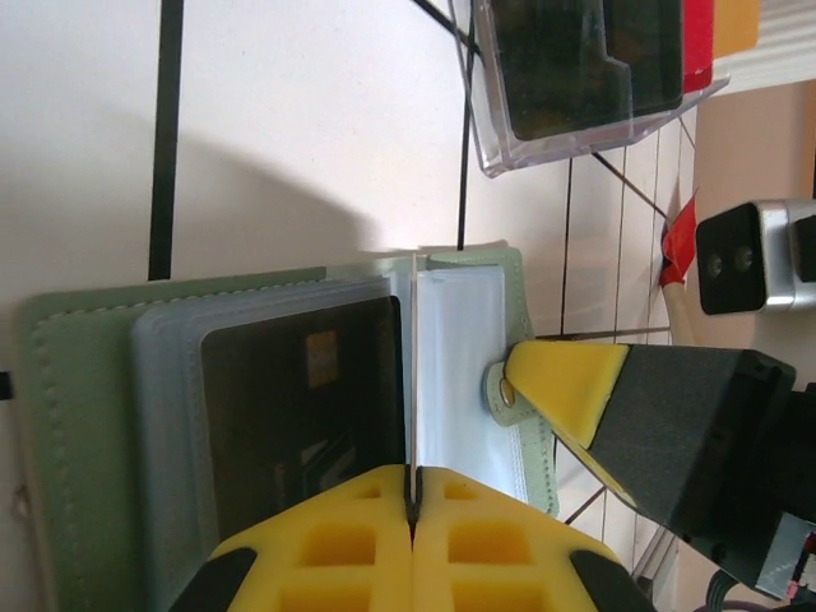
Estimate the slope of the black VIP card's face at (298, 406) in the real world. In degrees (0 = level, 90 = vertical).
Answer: 2 degrees
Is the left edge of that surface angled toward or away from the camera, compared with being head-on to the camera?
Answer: Toward the camera
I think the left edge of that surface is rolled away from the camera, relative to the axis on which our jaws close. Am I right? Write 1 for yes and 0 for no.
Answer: 0
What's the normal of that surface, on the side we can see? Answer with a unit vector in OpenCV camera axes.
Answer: x=0.80, y=0.00, z=-0.59
